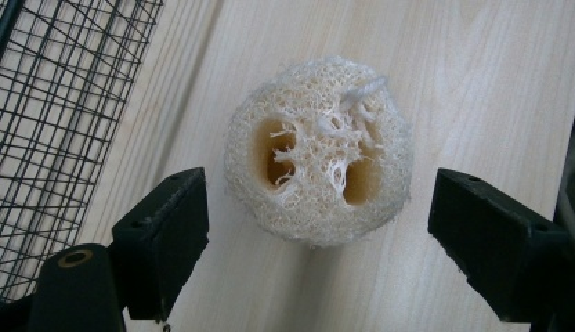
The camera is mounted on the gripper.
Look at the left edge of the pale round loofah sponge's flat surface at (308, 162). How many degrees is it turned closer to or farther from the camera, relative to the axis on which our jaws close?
9° farther
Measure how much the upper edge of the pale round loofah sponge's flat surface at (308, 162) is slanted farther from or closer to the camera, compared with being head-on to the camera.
5° closer
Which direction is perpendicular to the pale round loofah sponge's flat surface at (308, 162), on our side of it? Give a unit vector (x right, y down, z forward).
x=-0.18, y=0.09, z=-0.98
